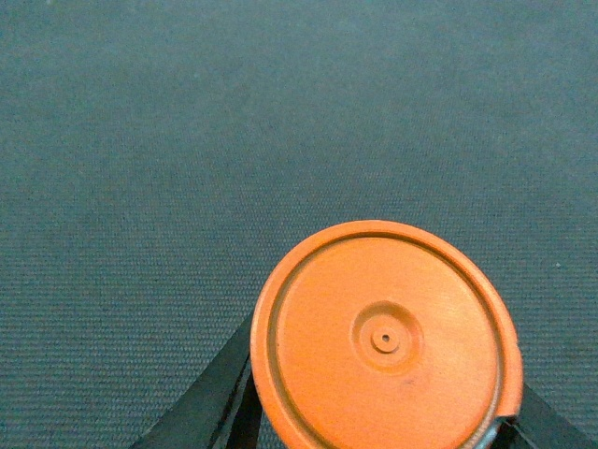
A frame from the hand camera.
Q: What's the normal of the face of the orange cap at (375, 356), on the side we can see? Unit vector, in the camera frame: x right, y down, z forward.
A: [-0.02, -0.39, -0.92]
